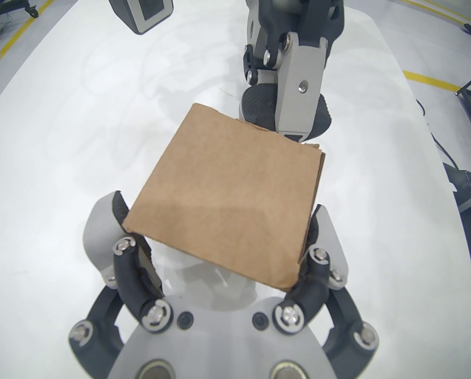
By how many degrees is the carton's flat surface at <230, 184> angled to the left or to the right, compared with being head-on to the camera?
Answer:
Right by 5°
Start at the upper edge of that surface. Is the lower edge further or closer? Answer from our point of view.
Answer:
Closer
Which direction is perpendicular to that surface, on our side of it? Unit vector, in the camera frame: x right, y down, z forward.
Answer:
x=0.12, y=-0.30, z=-0.95
